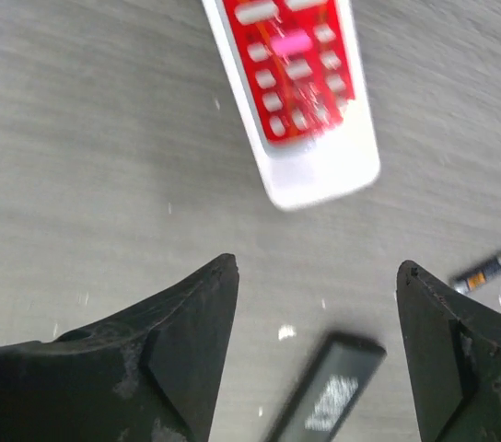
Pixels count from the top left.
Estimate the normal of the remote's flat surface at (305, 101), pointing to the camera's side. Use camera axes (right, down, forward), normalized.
x=0.05, y=0.43, z=-0.90

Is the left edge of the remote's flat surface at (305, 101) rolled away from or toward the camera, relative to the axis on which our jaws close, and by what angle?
toward by 13°

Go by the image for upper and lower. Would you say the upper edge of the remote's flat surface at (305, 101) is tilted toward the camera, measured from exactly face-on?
yes

